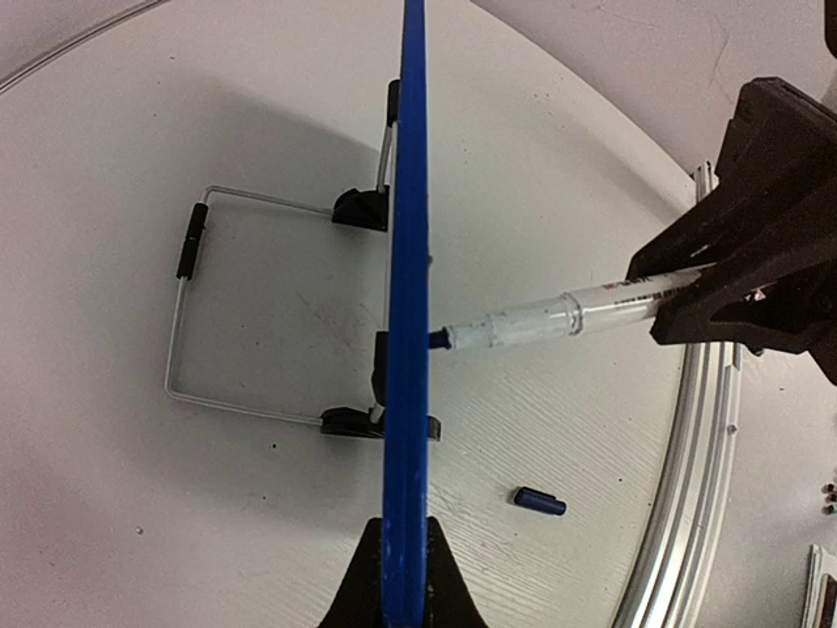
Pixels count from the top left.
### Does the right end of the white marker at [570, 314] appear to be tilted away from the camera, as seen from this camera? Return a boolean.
true

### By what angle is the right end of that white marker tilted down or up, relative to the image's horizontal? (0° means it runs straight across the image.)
14° up

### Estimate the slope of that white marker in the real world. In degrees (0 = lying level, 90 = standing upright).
15°

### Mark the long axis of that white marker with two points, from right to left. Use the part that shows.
[708, 278] and [432, 346]

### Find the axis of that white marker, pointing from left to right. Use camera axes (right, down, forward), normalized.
[0.96, -0.20, 0.20]

